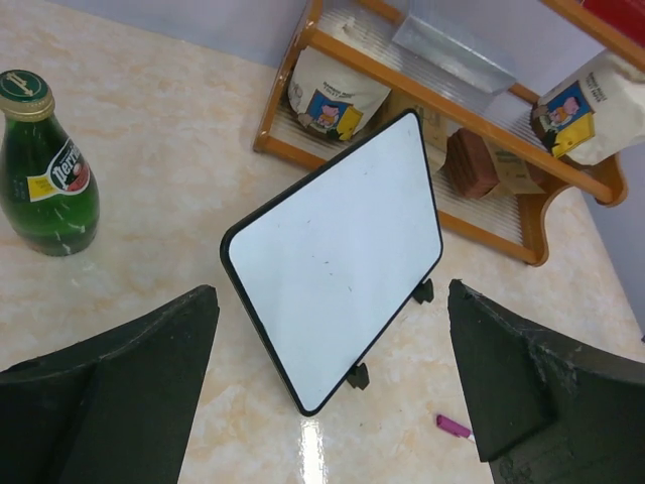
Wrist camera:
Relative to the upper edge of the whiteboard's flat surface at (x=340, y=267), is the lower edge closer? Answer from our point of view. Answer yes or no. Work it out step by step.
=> Normal (right, down, forward): [0.72, 0.11, -0.68]
Result: no
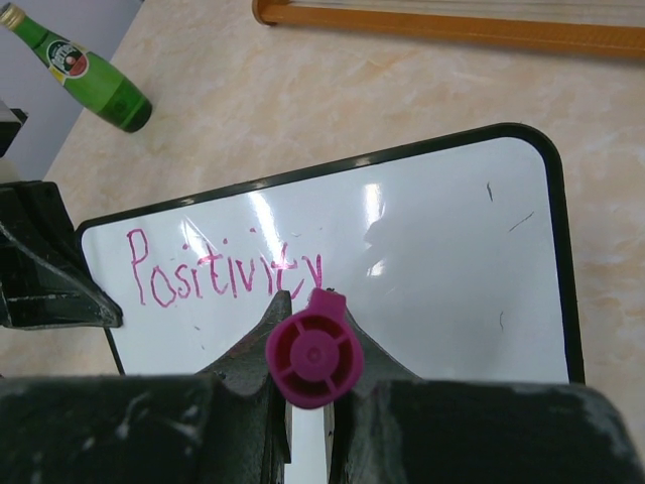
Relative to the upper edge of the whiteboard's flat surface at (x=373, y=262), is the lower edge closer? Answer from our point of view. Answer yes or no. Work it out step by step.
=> Normal (right, down, forward): [-0.40, 0.25, -0.88]
Result: no
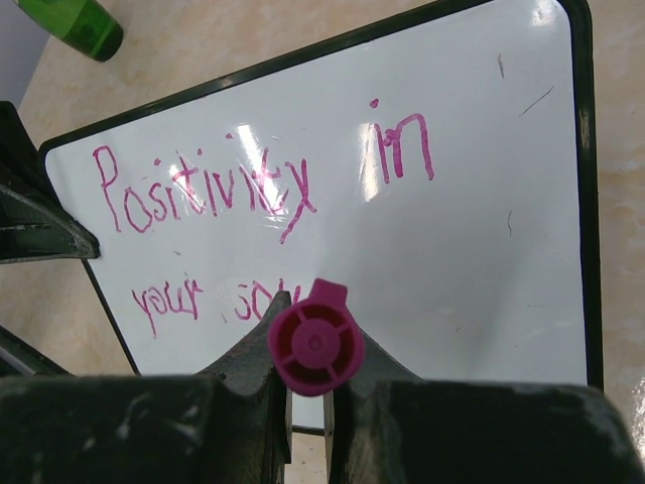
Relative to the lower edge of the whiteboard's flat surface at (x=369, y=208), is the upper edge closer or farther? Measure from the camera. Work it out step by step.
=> Normal (right, down, forward): [-0.39, 0.37, -0.84]
Result: closer
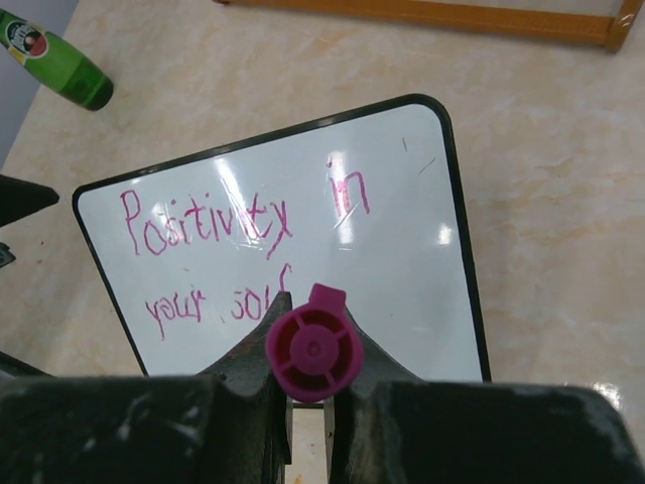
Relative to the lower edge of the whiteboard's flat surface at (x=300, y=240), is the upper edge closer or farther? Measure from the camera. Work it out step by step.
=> Normal (right, down, forward): [-0.31, 0.33, -0.89]
Result: closer
